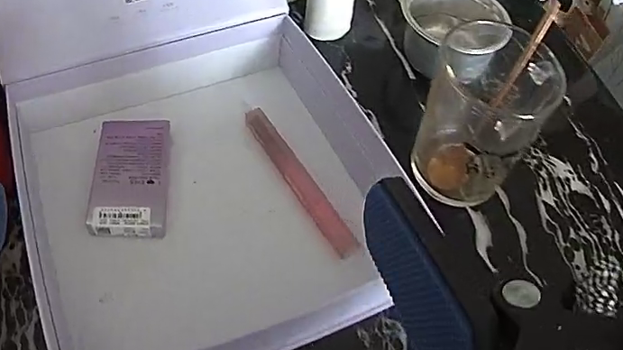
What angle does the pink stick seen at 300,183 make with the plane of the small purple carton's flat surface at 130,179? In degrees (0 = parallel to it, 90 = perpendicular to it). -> 0 degrees
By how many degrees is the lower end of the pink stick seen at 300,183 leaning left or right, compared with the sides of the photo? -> 36 degrees right
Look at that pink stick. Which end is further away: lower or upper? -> Upper
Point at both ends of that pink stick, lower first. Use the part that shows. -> 352,254 and 248,111
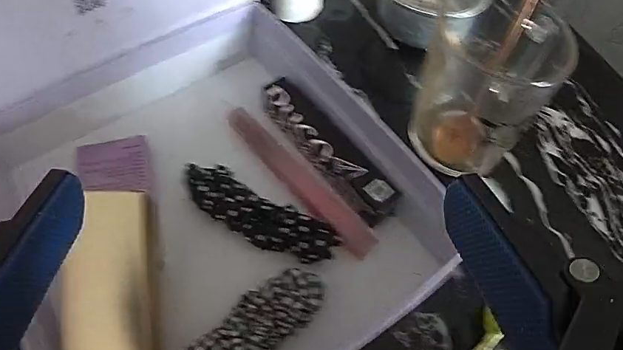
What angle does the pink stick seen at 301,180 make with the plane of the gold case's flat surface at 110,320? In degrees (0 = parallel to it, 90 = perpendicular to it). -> 15 degrees
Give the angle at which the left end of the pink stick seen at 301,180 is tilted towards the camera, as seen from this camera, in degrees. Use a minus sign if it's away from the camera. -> -21
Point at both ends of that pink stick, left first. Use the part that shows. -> 231,109 and 372,248
